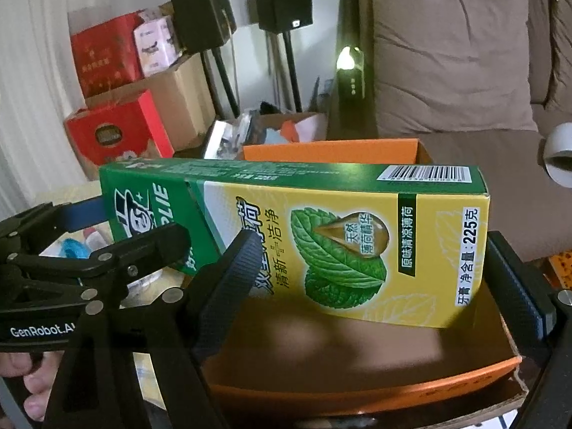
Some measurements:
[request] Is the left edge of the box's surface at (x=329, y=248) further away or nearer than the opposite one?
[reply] Further away
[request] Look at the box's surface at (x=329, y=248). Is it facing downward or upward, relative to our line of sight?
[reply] Downward
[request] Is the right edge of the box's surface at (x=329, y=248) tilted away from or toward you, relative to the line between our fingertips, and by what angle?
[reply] Toward me by 14 degrees
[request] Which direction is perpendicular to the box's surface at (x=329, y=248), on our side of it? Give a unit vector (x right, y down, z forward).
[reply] x=-0.48, y=0.37, z=-0.79
